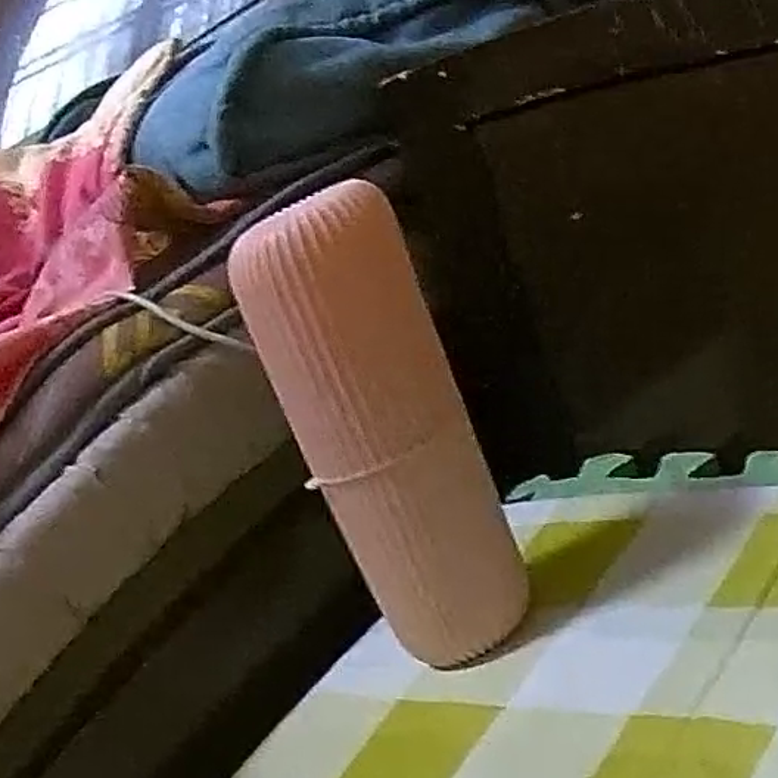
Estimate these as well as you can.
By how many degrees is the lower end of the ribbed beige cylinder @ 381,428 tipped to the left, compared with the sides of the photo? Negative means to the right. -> -23
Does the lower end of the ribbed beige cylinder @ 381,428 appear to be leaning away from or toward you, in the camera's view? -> Away
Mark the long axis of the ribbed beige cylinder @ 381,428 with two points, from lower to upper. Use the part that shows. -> 482,653 and 293,204
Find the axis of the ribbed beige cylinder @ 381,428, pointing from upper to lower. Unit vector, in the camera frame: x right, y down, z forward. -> [0.40, 0.87, 0.28]
